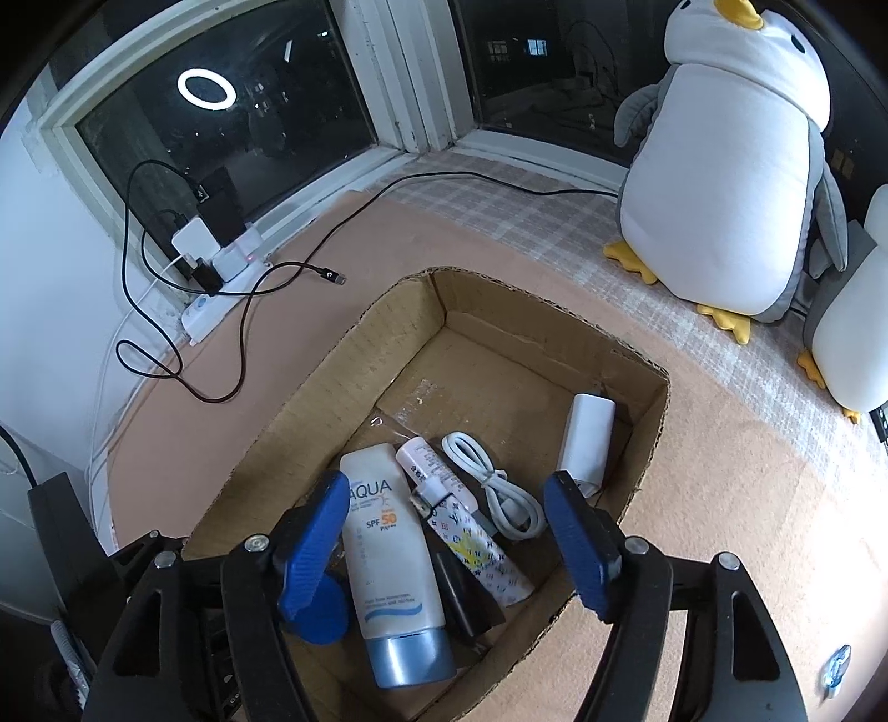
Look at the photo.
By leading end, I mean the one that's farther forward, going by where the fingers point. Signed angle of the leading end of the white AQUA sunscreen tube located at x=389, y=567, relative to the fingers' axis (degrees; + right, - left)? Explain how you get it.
Ends: upper x=371, y=445; lower x=414, y=685
Axis, lower to upper (right, down, forward): x=-0.21, y=-0.72, z=0.66
Fingers: x=0.00, y=-0.19, z=0.98
Result: -15
